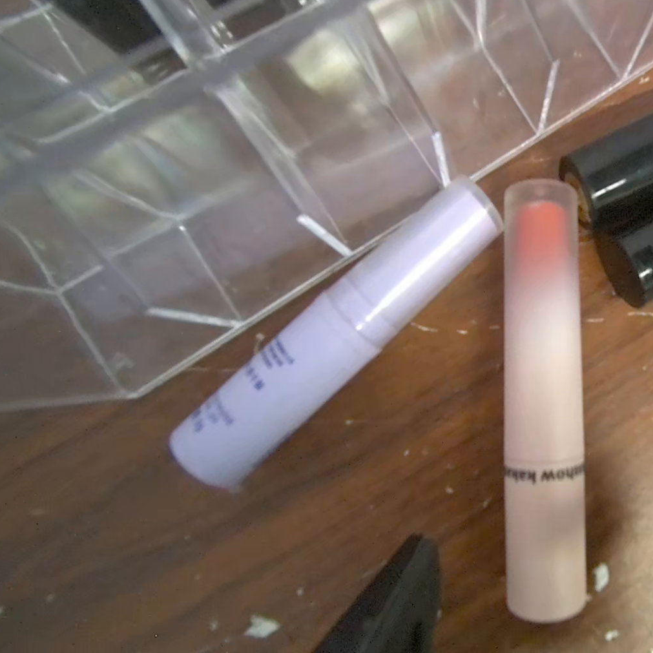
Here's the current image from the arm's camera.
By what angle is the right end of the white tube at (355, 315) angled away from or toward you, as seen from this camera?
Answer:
toward by 6°
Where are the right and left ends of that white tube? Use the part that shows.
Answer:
(483, 193) and (190, 473)
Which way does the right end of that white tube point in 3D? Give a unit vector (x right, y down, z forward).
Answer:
(0.71, -0.69, -0.15)
